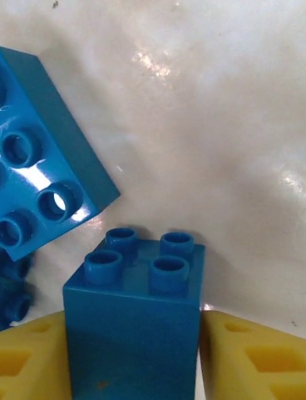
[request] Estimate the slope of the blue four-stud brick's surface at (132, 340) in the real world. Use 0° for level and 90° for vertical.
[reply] 3°
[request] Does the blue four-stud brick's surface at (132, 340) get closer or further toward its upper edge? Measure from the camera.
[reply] closer
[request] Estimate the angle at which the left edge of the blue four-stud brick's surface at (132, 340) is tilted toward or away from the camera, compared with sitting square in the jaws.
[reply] 11° away from the camera
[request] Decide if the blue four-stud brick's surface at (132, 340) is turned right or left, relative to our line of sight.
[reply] left
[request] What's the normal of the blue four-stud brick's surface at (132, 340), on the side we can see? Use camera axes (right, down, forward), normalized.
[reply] [-0.14, 0.27, -0.95]
